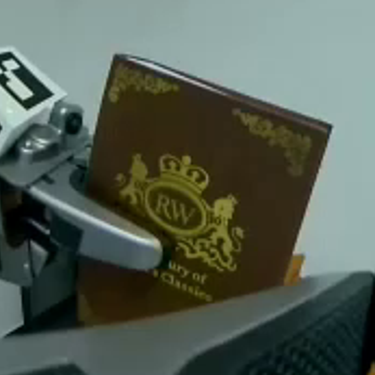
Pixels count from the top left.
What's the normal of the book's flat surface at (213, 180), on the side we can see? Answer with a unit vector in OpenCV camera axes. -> (-0.49, 0.26, -0.83)
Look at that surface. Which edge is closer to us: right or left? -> right
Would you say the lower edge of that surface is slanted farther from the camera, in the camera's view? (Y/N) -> Y
